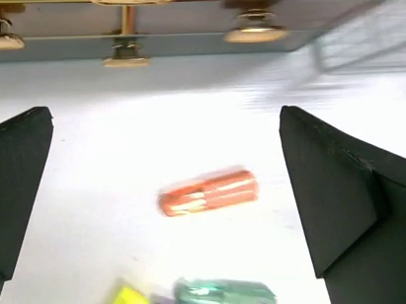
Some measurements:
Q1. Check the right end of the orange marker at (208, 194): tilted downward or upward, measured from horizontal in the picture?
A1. Upward.

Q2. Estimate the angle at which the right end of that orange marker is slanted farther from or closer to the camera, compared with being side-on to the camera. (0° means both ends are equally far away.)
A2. Farther from the camera by 7°.

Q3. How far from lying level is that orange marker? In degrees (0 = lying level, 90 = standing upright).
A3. 4°.

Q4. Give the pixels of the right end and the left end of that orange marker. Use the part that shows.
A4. (257, 182) and (160, 207)

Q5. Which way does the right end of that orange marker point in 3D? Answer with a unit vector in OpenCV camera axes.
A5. x=0.96, y=-0.24, z=0.13

